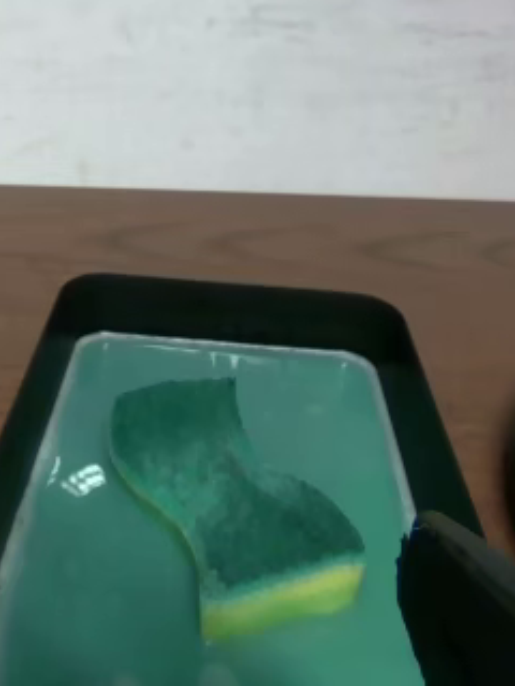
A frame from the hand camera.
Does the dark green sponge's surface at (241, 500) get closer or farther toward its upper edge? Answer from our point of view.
farther
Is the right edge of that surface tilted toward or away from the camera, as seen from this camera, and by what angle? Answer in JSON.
{"direction": "away", "degrees": 6}
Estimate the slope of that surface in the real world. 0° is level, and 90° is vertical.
3°
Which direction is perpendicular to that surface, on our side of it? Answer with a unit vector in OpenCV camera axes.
[0.08, -0.80, -0.60]
